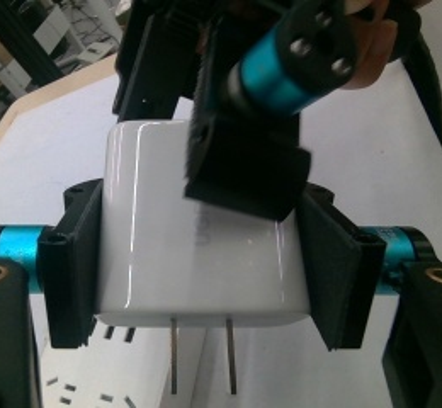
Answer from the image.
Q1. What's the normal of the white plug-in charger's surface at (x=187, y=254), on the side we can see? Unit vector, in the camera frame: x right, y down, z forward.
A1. [0.12, -0.34, -0.93]

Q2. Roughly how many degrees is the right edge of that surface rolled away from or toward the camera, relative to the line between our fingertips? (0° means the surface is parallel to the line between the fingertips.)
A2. 1 degree toward the camera

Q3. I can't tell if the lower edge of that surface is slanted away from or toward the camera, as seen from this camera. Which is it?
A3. Toward the camera

